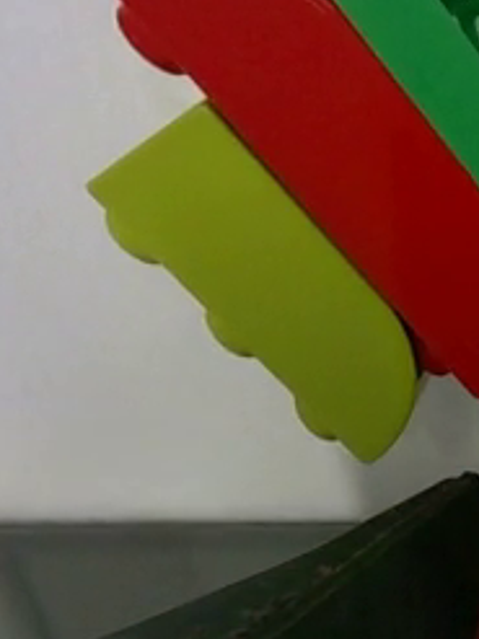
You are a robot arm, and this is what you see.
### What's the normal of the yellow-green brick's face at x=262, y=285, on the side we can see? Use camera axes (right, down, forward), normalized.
x=-0.39, y=0.47, z=-0.79

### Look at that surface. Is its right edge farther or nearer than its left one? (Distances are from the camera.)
nearer

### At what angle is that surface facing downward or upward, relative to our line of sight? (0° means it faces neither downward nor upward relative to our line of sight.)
downward by 28°

